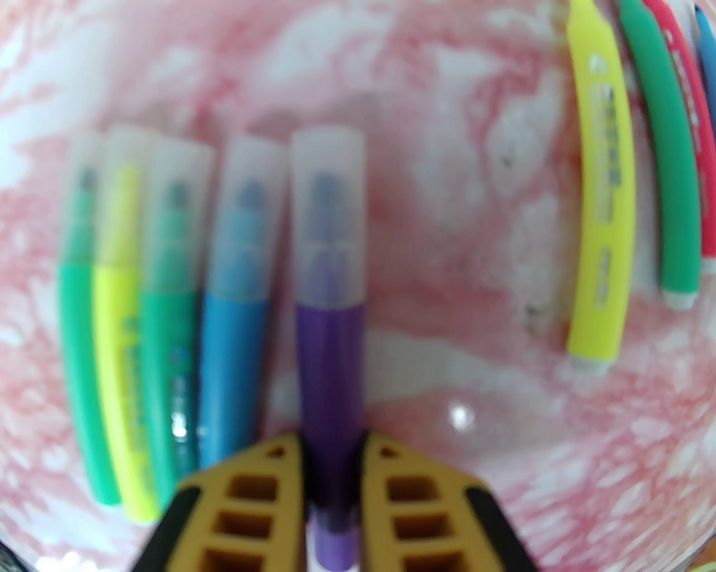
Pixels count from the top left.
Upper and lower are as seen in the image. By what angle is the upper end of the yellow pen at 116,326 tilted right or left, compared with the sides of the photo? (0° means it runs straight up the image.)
Left by 2°.
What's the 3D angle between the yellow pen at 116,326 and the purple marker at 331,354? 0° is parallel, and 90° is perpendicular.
6°.
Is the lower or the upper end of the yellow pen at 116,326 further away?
Lower.
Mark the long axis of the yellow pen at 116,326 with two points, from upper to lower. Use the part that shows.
131,125 and 147,521
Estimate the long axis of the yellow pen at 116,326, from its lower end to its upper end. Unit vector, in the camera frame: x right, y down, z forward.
(0.09, -0.99, -0.10)
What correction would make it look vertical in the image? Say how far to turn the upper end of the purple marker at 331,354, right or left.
Turn it right by 1°.
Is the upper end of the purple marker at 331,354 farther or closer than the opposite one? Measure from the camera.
Closer.
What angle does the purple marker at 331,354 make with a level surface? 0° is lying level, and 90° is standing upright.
1°.
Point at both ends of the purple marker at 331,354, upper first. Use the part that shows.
329,125 and 334,571
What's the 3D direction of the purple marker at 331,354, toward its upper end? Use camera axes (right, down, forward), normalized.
(0.00, -0.99, -0.16)
